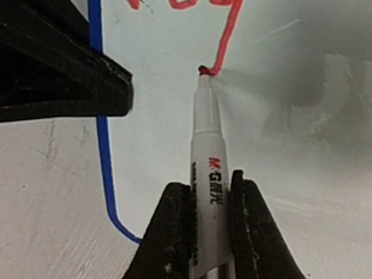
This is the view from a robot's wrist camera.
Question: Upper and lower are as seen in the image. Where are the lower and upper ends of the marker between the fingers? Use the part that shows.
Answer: x=211, y=278 and x=207, y=66

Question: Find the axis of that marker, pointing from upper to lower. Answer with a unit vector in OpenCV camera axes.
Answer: (-0.04, 0.65, -0.76)

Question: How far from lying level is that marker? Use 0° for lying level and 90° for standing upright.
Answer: 35°

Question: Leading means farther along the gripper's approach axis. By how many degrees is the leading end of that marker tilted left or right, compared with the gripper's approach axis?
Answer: Left by 1°

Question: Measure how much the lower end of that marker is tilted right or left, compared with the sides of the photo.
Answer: Right by 1°

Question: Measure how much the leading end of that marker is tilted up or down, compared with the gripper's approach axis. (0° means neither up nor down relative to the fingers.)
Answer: Down by 6°

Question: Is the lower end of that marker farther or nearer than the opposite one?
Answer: Nearer

